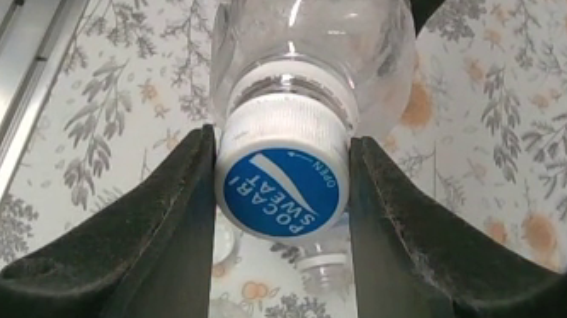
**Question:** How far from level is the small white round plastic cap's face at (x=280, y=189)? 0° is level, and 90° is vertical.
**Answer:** 59°.

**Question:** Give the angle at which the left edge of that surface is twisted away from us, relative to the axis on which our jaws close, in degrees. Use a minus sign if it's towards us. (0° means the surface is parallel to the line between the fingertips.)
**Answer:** 0

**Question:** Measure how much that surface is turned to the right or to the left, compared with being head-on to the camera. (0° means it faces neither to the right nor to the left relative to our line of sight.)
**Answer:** Left by 1°.

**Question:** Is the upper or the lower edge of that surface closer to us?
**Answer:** Upper.

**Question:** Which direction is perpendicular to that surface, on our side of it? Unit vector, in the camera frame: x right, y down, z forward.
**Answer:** x=-0.01, y=0.58, z=-0.82

